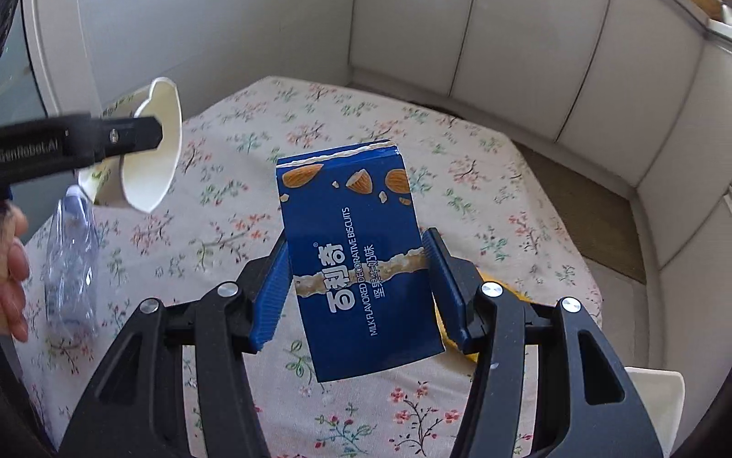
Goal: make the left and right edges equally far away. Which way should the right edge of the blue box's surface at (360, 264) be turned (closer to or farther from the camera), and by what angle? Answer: turn it 3 degrees closer to the camera
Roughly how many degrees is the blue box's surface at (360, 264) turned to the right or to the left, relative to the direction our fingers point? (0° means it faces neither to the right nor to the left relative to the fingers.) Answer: 4 degrees right
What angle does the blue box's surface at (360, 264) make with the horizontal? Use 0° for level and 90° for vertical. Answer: 29 degrees
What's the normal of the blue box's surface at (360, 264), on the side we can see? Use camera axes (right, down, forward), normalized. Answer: (0.08, -0.12, -0.99)
